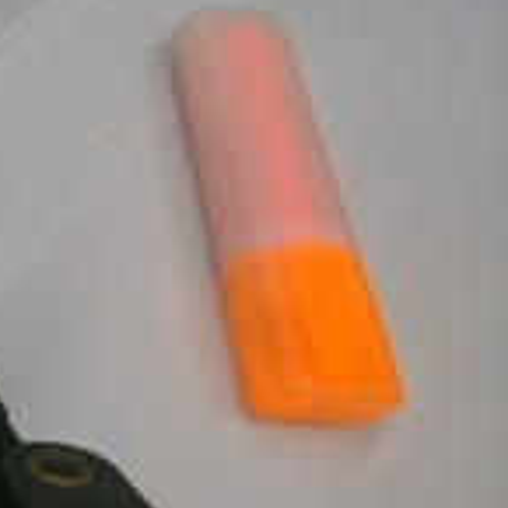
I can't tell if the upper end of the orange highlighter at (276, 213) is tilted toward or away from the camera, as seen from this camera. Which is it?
away
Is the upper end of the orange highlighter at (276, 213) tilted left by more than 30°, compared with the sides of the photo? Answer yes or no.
no
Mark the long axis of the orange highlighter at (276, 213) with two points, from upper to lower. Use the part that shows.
(220, 1) and (332, 426)
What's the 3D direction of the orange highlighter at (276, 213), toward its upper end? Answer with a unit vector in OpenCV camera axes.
[-0.19, -0.82, 0.54]
